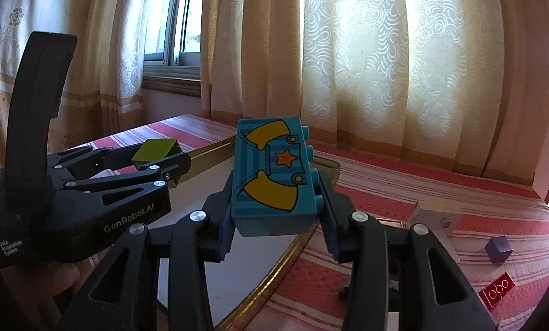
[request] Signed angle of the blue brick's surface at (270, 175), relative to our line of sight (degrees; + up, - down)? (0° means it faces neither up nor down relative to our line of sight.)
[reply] 32
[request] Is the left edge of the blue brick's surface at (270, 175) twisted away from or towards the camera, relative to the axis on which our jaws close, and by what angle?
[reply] Away from the camera by 1°.
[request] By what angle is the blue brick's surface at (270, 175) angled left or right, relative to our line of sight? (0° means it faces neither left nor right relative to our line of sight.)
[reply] Left by 3°.
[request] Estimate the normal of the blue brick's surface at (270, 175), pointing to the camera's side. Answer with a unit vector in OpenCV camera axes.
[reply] [-0.03, -0.57, -0.82]
